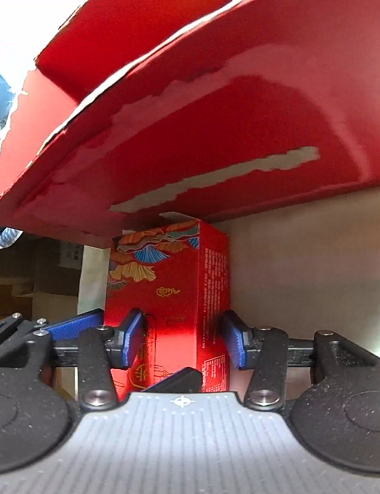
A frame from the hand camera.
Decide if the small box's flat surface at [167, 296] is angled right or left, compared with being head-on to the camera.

left

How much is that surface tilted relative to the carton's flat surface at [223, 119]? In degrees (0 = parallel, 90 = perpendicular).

90 degrees

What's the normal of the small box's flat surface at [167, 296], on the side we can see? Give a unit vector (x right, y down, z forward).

[-0.56, -0.19, -0.80]

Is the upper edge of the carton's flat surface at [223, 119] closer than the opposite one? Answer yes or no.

yes

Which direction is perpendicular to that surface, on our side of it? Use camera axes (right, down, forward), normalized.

[0.01, 0.97, -0.24]

